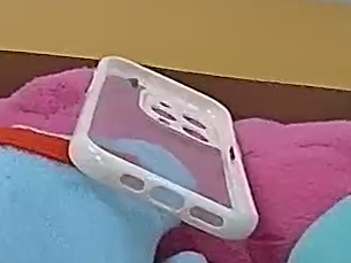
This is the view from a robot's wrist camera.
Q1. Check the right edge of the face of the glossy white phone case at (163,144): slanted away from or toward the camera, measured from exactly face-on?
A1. away

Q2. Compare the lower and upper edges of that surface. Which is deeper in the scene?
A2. upper

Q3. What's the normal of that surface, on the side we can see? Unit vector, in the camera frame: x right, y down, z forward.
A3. [0.43, -0.86, -0.29]

